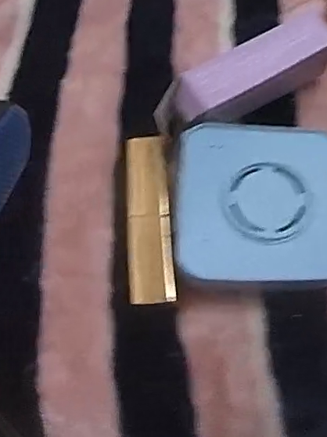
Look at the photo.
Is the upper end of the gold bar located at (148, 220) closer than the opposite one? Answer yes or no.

No

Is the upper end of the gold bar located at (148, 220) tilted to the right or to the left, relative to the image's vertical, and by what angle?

Left by 2°

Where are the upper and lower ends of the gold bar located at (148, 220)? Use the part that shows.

(146, 134) and (152, 305)

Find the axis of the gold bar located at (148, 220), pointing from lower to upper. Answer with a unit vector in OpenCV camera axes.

(-0.03, -0.95, 0.32)

